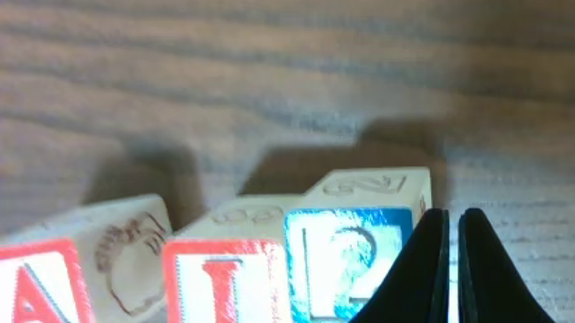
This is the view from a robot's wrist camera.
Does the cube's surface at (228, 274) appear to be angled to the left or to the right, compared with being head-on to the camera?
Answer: Left
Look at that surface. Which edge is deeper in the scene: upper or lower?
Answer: Lower
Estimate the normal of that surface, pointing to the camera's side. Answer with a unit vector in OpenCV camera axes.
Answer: [-0.42, 0.24, -0.88]
